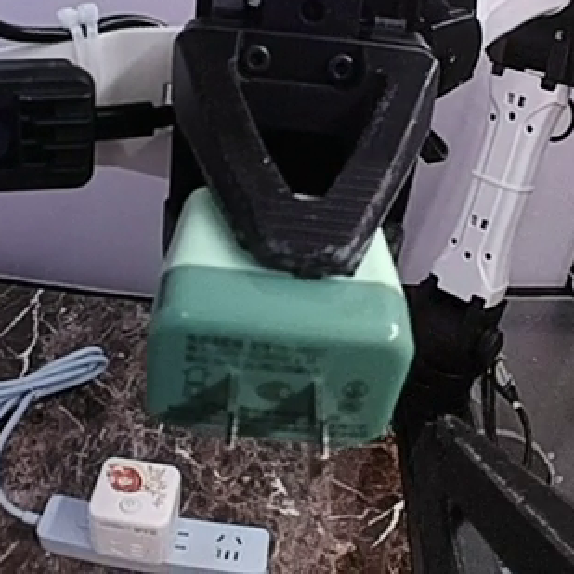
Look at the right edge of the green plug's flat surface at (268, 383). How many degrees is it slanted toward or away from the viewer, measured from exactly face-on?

0 degrees

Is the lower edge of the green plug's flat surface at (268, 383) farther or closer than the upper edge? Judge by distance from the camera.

Farther

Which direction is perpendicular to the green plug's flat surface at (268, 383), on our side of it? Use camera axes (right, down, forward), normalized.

(0.03, 0.46, -0.89)

